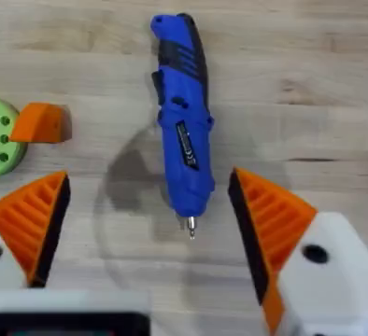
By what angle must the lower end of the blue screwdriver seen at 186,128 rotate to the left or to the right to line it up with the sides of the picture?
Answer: turn it to the left by 3 degrees
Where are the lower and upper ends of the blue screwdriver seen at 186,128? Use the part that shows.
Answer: 191,238 and 180,12
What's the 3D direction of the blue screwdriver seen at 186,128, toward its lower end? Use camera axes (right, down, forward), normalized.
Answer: x=0.05, y=1.00, z=0.02
